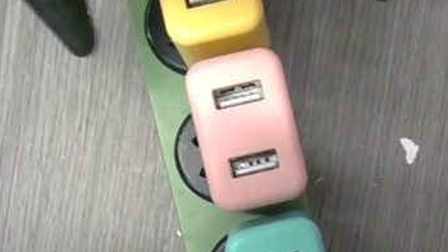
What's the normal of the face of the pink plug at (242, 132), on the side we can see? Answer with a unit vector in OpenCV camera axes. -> [-0.08, -0.12, -0.99]
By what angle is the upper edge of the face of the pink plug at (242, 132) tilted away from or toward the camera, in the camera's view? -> Away from the camera by 6°.
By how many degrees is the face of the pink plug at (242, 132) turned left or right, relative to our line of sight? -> Left by 3°.
